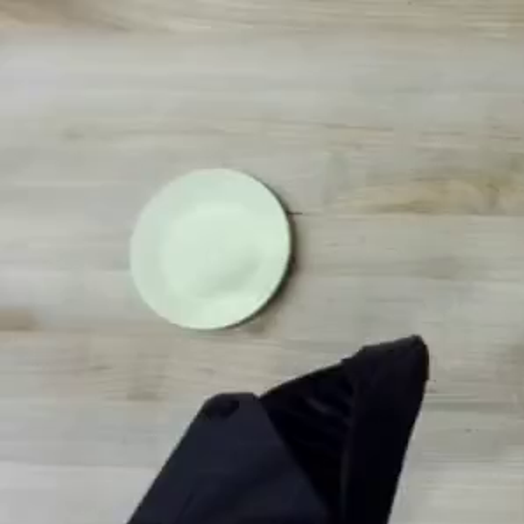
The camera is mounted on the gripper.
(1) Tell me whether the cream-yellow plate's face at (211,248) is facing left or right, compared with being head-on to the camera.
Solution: Left
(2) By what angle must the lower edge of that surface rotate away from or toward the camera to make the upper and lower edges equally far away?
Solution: Turn it 12 degrees away from the camera
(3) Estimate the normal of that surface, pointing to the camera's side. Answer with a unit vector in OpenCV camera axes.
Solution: [-0.49, -0.17, -0.86]
